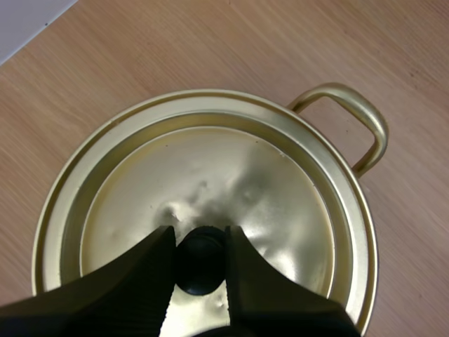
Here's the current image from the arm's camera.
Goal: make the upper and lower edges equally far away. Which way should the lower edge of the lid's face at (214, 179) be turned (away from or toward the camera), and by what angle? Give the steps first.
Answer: Normal (right, down, forward): x=0.01, y=0.00, z=-1.00
Result: turn it toward the camera by 2°
